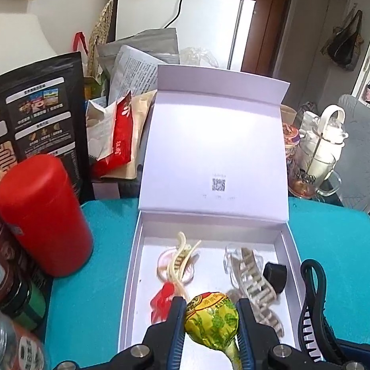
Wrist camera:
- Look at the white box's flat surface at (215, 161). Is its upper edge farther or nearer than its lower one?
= farther
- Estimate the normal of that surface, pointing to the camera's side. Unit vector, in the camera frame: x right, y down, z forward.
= (0.04, -0.35, -0.94)
